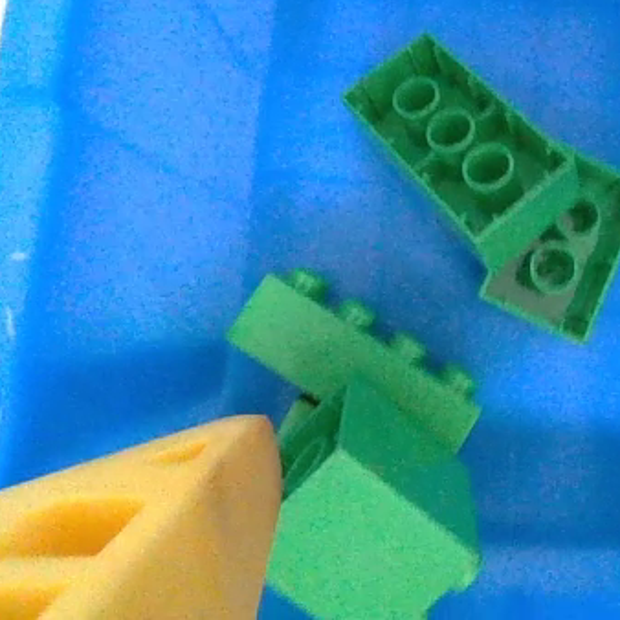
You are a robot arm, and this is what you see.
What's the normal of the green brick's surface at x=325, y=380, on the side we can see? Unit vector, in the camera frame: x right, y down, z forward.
[-0.16, 0.03, -0.99]

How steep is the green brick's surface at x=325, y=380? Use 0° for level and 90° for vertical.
1°

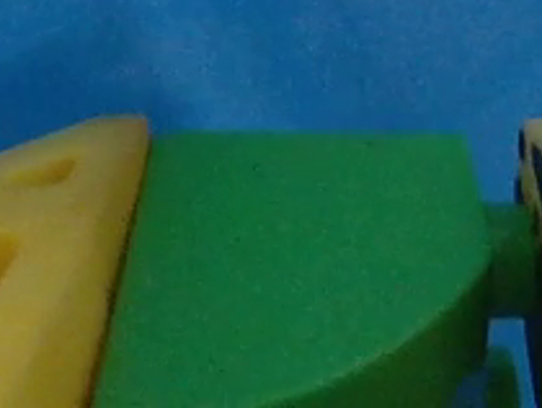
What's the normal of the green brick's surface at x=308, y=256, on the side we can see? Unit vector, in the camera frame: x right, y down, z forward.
[0.05, -0.70, -0.71]

